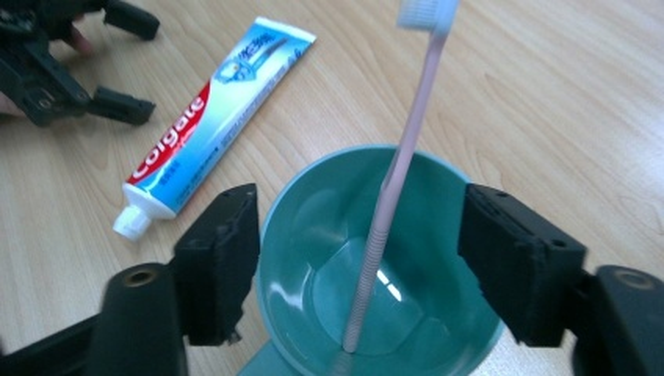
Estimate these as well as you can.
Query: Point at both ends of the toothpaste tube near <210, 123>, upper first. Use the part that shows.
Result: <293, 16> and <123, 235>
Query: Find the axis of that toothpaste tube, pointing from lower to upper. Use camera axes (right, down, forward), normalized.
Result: (0.42, -0.81, 0.42)
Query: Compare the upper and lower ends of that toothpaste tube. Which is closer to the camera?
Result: The lower end
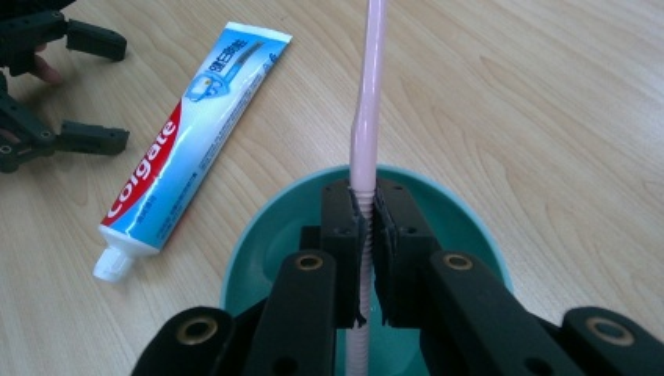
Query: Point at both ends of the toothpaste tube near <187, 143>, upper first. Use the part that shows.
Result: <261, 14> and <109, 281>
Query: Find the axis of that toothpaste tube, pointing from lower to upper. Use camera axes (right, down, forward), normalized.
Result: (0.31, -0.87, 0.38)
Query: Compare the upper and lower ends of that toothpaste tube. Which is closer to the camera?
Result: The lower end
